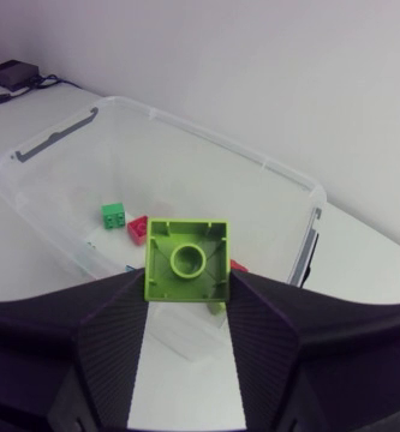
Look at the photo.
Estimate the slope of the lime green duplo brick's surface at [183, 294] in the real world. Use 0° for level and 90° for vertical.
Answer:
18°
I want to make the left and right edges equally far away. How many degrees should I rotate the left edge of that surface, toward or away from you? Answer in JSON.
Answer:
{"turn": "away", "degrees": 1}
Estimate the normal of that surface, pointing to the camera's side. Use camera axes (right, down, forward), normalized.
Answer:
(0.07, -0.40, -0.91)
